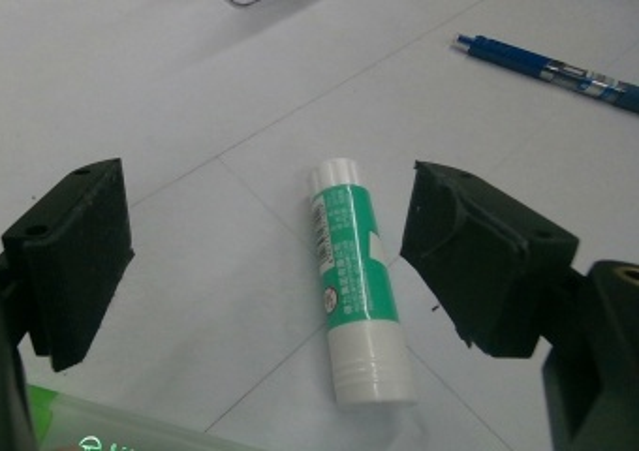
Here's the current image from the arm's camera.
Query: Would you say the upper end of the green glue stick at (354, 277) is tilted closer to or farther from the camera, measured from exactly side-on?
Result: Farther
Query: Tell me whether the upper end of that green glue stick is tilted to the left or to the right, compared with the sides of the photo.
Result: Left
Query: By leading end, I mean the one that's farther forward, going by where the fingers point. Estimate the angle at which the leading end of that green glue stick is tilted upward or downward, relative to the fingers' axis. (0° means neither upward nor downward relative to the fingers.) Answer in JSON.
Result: {"direction": "up", "degrees": 42}
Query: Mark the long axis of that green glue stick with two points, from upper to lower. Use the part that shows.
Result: (331, 160) and (378, 405)
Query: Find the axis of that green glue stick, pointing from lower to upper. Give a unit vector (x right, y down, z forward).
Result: (-0.13, -0.86, 0.49)
